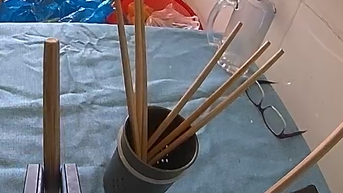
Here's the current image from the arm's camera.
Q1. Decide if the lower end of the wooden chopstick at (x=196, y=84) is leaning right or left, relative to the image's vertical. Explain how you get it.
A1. Ends: lower (x=149, y=143); upper (x=240, y=22)
Result: Left.

